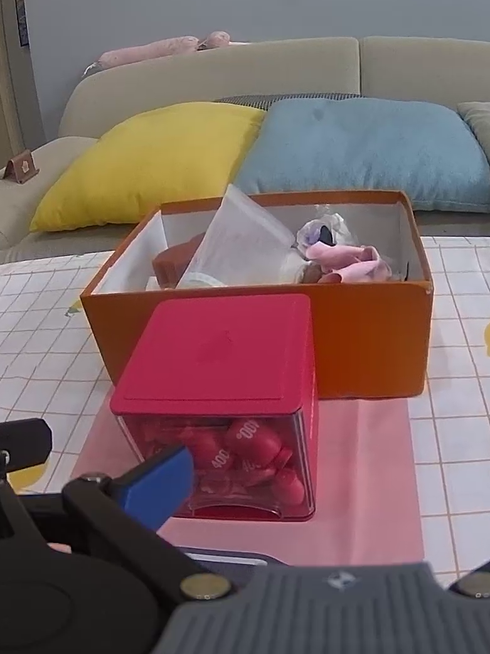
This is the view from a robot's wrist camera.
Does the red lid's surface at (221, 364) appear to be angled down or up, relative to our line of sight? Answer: up
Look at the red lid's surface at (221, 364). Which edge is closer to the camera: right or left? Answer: right
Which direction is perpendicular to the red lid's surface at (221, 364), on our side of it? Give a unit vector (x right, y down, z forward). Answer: x=-0.15, y=-0.79, z=-0.59
